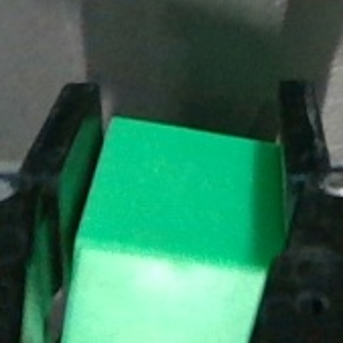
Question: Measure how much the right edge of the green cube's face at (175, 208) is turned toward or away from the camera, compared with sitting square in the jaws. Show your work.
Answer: Normal (right, down, forward): [0.04, -0.76, -0.65]
Line between the fingertips: [1.00, 0.00, -0.09]
Result: away by 6 degrees

